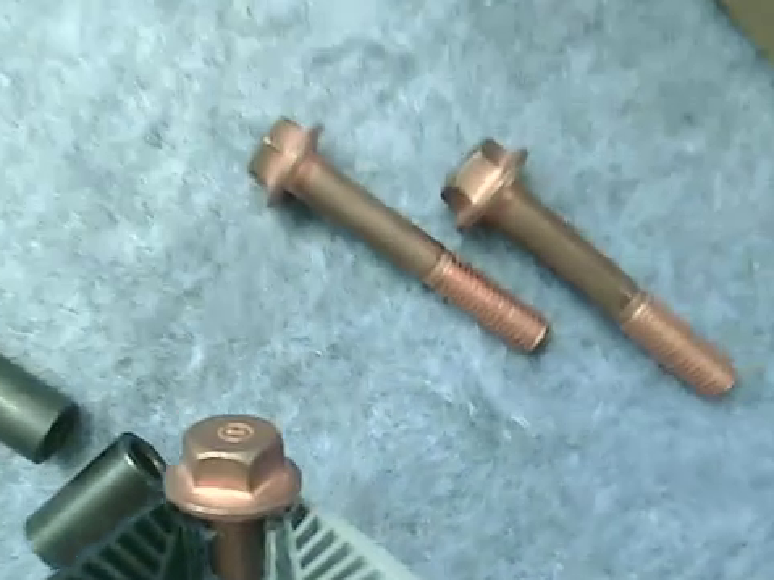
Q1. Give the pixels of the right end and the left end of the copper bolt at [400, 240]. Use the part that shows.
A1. [543, 341] and [261, 141]

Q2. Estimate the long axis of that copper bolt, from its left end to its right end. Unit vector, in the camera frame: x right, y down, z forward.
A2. [0.80, 0.58, 0.15]

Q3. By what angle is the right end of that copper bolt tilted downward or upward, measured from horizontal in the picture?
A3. 35 degrees downward

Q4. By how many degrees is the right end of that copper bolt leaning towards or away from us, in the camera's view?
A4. 7 degrees away from us

